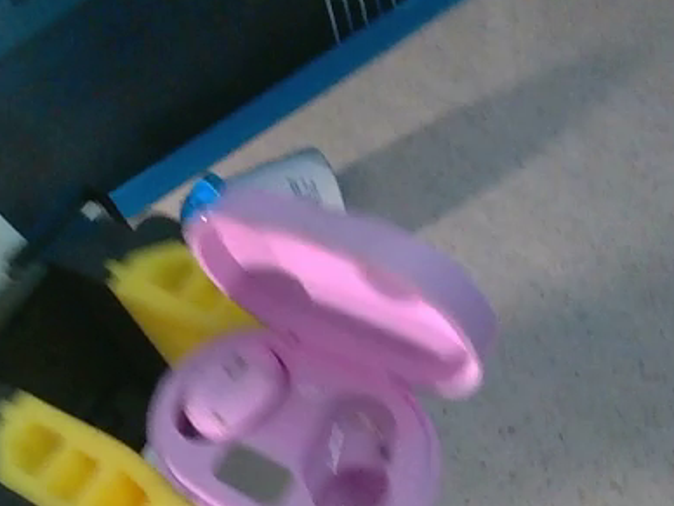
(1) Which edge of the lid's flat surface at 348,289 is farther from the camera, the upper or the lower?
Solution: The lower edge.
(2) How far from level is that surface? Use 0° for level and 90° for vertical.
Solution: 82°.
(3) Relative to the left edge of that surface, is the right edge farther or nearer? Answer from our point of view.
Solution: Nearer.
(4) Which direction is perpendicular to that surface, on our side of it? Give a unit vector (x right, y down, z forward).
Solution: (-0.47, 0.78, -0.41)
